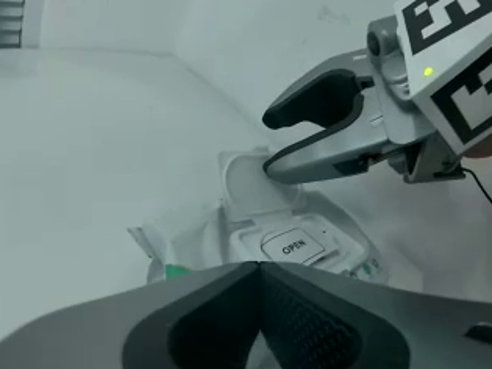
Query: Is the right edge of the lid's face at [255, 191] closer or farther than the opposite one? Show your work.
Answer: Normal (right, down, forward): [0.42, -0.12, -0.90]
Result: Farther.
